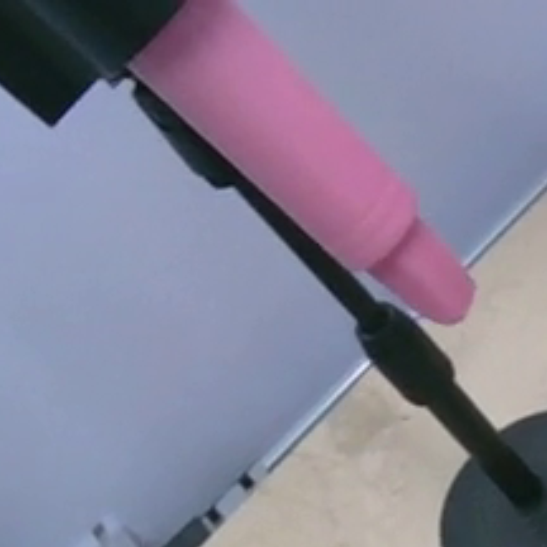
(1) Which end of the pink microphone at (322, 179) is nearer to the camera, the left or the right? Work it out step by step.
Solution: Ends: right (467, 311); left (157, 27)
Axis, left to right (right, down, forward): x=0.74, y=0.59, z=0.31
Result: The left end
